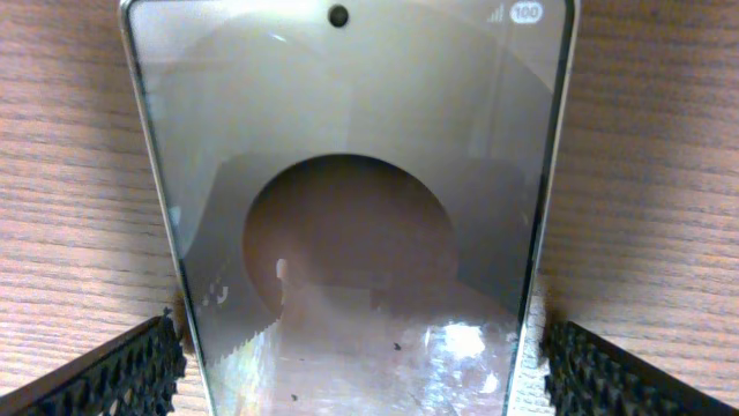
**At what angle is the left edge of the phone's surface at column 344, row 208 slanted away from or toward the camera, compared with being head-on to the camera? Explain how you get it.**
Normal (right, down, forward): (-0.02, 0.39, -0.92)
Result: 5° away

